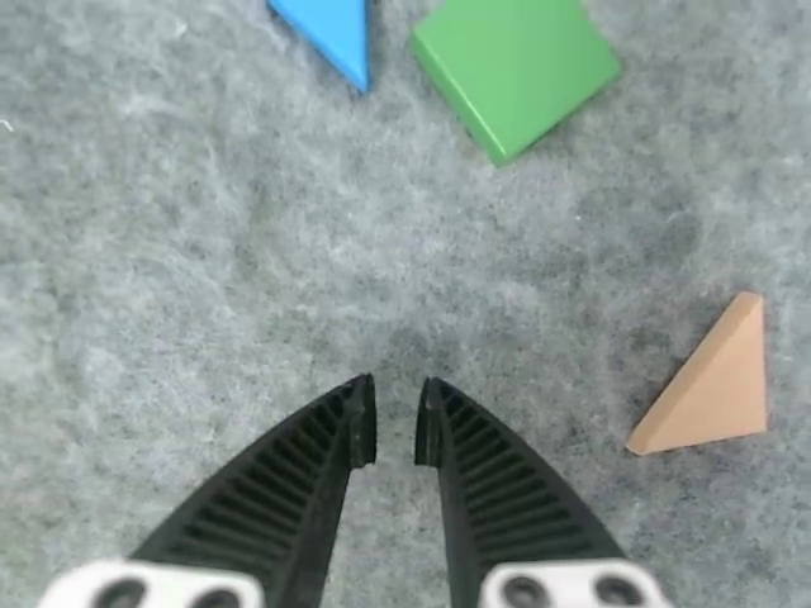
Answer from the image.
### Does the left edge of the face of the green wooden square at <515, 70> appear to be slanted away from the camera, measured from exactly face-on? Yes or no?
No

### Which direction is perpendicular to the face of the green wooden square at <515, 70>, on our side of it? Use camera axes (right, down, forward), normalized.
[0.10, 0.06, -0.99]

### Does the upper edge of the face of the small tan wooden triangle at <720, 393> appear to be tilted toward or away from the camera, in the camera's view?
Toward the camera

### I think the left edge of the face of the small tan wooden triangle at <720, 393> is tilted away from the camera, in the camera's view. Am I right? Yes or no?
No

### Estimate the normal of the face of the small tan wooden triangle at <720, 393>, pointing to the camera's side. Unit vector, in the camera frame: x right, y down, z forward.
[0.11, 0.10, -0.99]

